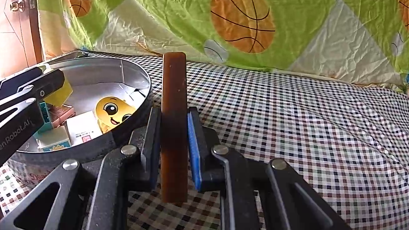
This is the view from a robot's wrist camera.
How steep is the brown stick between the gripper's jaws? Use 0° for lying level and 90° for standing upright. 42 degrees
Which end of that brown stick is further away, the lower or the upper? upper
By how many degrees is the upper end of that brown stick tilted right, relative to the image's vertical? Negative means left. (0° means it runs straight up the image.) 0
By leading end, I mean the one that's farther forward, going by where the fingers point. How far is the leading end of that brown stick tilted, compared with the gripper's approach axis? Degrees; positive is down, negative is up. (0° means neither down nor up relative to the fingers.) -48
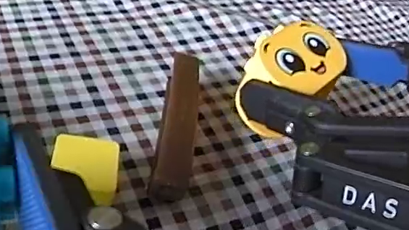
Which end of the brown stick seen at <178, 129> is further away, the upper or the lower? upper
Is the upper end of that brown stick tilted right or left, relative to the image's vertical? right
